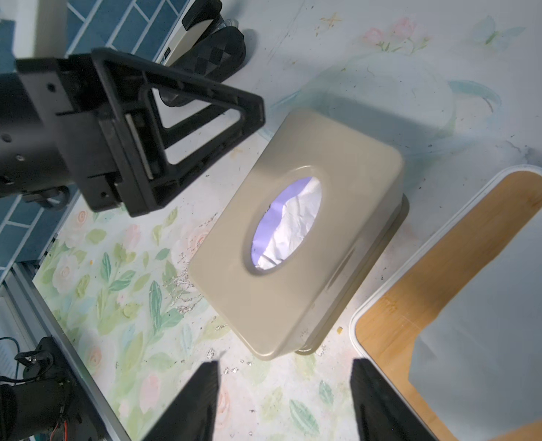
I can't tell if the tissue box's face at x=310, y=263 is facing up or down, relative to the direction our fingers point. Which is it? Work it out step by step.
Normal (right, down, forward): (-0.39, -0.26, -0.89)
Fingers: (0.03, -0.42, 0.91)
Result: Up.
